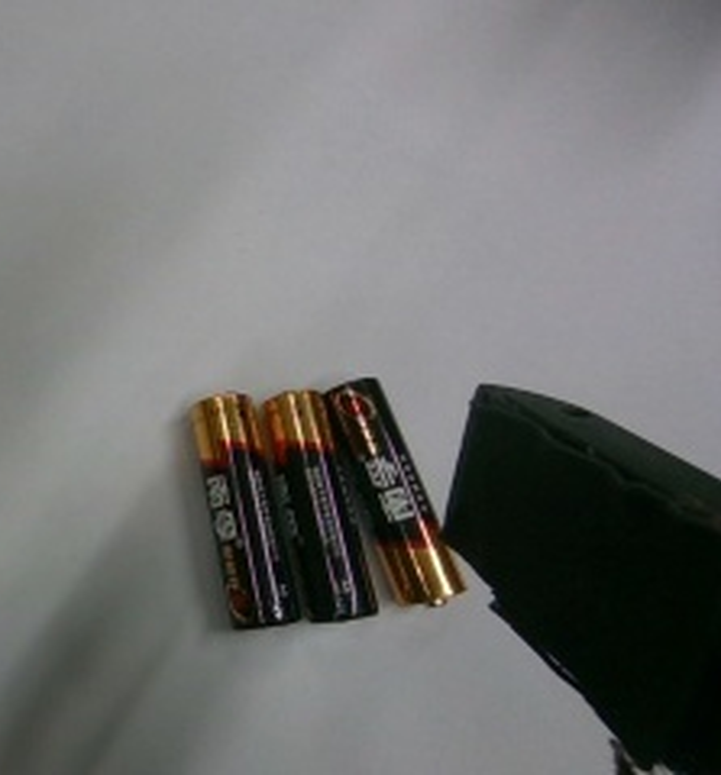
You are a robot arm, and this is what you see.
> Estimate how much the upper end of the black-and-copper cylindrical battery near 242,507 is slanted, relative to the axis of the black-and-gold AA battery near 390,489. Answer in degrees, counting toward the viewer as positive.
-4
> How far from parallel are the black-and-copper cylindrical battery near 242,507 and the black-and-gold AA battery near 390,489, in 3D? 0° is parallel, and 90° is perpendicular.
6°
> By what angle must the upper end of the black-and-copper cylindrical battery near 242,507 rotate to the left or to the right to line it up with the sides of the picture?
turn it 12° to the right
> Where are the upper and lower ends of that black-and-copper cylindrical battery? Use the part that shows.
218,396 and 267,624
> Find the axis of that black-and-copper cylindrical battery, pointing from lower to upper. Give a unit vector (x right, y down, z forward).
x=-0.25, y=-0.94, z=0.24
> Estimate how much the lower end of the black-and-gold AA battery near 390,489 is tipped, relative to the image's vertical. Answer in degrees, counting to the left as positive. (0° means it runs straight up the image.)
-20
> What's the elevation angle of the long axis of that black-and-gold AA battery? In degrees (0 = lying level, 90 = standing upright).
2°
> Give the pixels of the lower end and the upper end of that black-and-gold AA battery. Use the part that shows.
432,606 and 351,381
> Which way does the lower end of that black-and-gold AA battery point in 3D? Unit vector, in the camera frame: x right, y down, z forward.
x=0.32, y=0.93, z=-0.17
